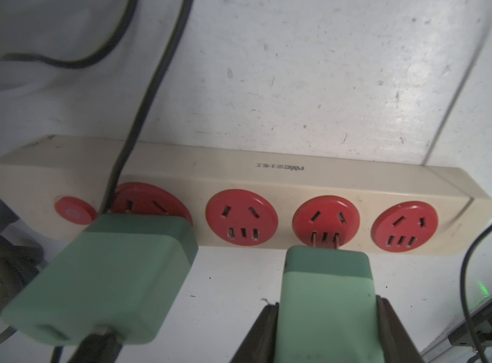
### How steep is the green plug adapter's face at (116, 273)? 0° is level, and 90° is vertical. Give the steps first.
Normal (right, down, forward): [-0.06, -0.78, -0.63]
Up: [-0.17, 0.61, -0.77]
Result: 89 deg

